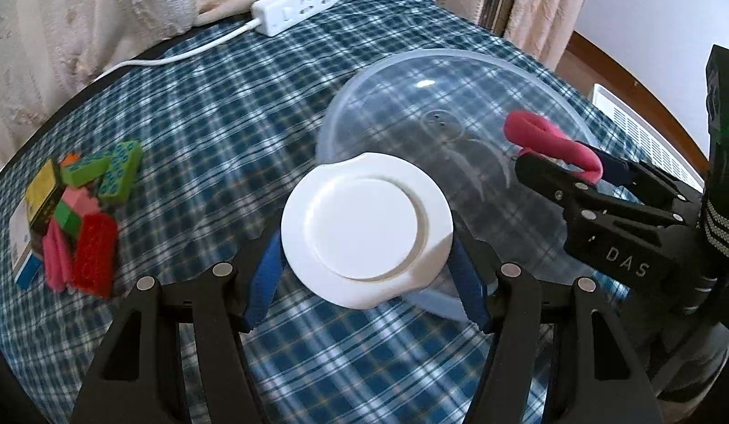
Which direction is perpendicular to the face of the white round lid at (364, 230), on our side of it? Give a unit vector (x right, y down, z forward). x=0.01, y=-0.34, z=-0.94
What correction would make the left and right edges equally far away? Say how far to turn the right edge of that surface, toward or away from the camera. turn it 1° toward the camera
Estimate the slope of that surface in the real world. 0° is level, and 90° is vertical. 5°
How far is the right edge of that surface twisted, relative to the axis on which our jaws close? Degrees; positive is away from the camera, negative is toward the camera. 0
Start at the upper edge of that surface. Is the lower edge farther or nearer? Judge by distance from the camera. nearer
